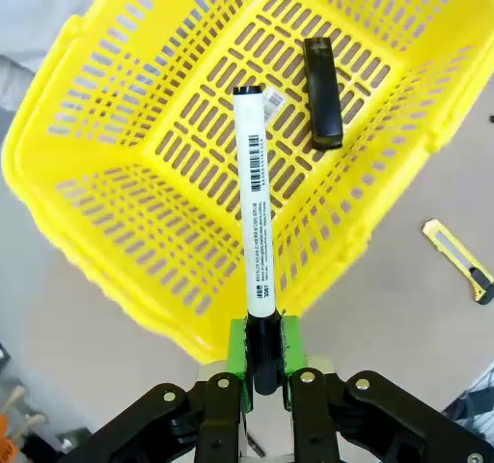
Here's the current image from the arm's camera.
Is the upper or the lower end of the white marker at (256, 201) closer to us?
the upper end

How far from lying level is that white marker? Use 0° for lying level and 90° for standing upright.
13 degrees

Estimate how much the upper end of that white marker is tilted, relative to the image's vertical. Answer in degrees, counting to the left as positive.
4

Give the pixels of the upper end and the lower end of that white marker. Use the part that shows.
(247, 86) and (263, 317)

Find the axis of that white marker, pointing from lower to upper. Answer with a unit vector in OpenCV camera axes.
(-0.07, -0.91, -0.41)

